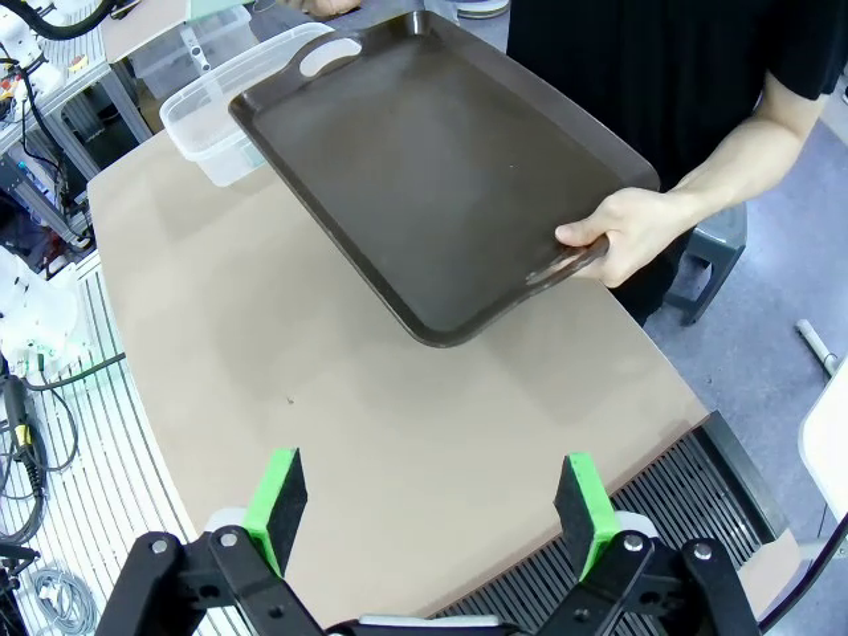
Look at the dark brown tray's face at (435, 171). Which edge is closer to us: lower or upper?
Lower
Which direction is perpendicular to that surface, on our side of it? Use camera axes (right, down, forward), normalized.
(-0.05, -0.37, -0.93)
